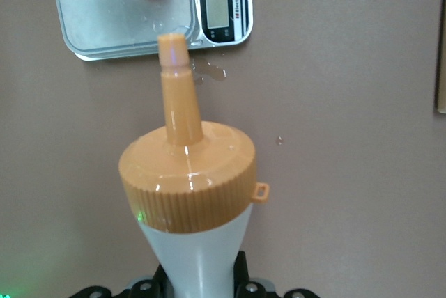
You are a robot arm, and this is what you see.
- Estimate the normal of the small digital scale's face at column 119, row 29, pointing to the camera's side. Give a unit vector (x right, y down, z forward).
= x=-0.17, y=0.21, z=-0.96
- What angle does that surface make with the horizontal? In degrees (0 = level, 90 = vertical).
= 2 degrees
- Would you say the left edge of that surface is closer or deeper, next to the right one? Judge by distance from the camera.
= deeper
